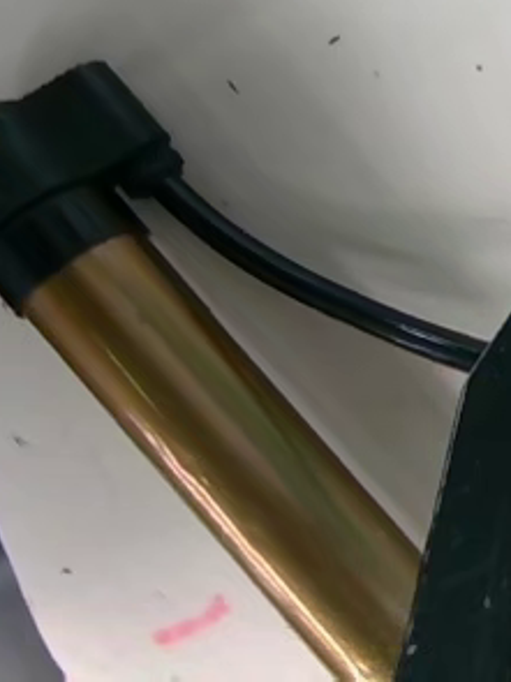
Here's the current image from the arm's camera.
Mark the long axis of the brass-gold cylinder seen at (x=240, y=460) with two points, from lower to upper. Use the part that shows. (x=411, y=654) and (x=69, y=262)
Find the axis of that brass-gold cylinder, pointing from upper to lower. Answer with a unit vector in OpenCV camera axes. (0.64, 0.76, -0.09)
